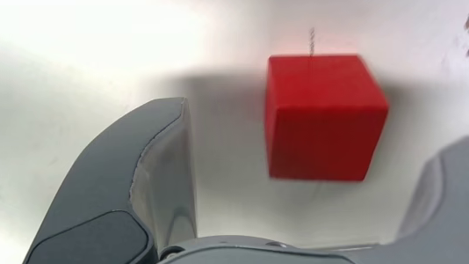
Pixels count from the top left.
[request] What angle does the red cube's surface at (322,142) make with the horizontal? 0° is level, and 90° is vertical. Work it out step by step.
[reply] Normal (right, down, forward): x=0.01, y=0.62, z=-0.79
Up: x=-0.01, y=0.64, z=-0.77
Result: 2°
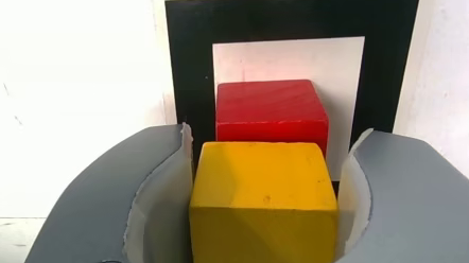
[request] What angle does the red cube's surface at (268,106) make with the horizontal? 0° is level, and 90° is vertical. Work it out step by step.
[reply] Normal (right, down, forward): x=-0.03, y=-0.90, z=-0.44
Up: x=0.01, y=0.46, z=-0.89
Result: 88°
